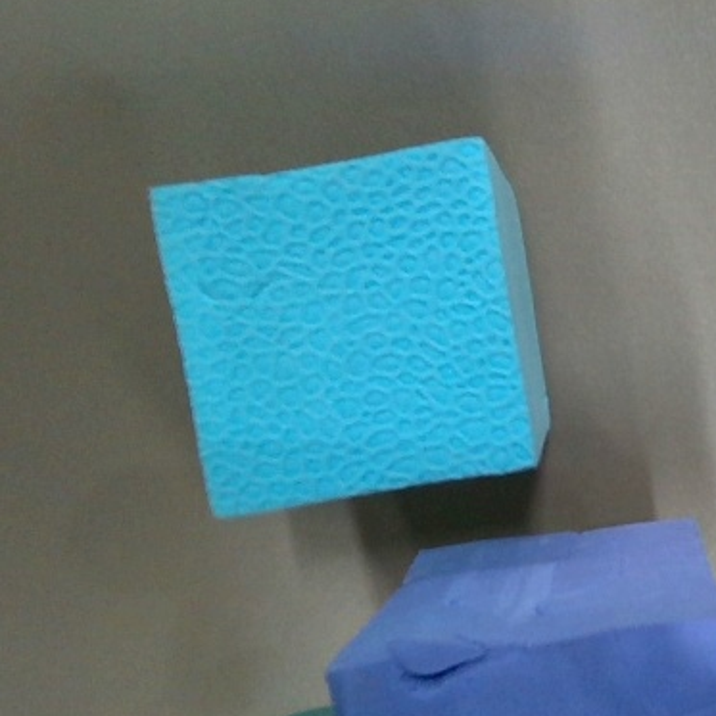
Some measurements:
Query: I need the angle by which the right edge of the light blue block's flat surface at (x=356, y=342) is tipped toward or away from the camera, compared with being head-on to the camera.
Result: toward by 19°
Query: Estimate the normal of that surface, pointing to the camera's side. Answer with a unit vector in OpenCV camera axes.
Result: (-0.33, 0.06, -0.94)
